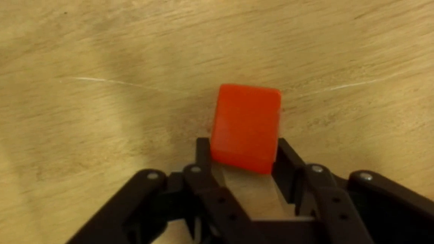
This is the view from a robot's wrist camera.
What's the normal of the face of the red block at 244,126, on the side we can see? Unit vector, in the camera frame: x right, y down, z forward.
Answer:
[-0.12, -0.06, -0.99]
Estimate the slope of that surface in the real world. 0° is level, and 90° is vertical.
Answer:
16°
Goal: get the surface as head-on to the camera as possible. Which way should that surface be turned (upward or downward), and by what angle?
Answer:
Turn it down by 2°
